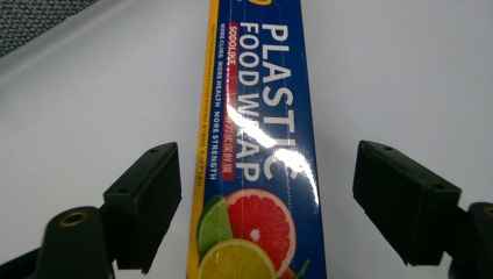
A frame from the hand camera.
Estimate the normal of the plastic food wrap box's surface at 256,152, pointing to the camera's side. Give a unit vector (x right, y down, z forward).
x=0.02, y=-0.39, z=-0.92
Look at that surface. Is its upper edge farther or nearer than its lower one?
farther
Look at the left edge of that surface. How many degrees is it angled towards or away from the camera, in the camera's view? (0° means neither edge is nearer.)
towards the camera by 4°
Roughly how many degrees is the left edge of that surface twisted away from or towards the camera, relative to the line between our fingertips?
towards the camera by 1°
